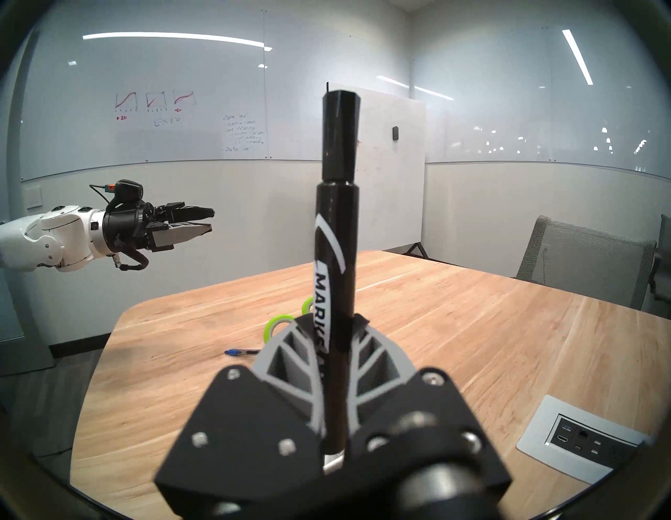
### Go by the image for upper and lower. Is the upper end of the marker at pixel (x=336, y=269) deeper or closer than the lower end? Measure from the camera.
Closer

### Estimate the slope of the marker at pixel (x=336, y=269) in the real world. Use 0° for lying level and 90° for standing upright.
85°

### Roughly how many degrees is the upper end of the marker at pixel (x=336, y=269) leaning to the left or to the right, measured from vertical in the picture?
Right by 1°

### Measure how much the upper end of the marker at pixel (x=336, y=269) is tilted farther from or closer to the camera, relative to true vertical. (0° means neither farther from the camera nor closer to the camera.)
Farther by 4°

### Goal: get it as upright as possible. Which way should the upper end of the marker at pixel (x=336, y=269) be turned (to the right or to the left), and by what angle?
Turn it left by 2°

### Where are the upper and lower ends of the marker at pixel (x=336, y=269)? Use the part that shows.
(x=337, y=90) and (x=333, y=454)

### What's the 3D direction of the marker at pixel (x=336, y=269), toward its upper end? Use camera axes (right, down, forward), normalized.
[0.01, -0.98, -0.22]

